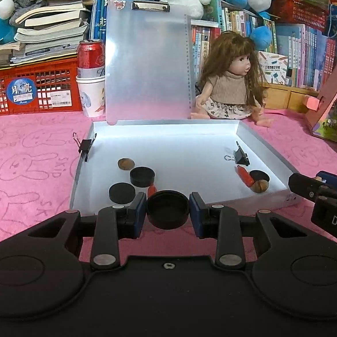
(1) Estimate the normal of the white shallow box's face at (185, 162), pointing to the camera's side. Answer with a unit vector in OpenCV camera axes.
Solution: (0.07, -0.80, -0.59)
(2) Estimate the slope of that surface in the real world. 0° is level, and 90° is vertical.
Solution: 1°
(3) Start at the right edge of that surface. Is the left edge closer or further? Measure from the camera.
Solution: Closer
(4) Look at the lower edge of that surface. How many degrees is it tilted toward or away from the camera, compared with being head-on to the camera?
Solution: Toward by 56°
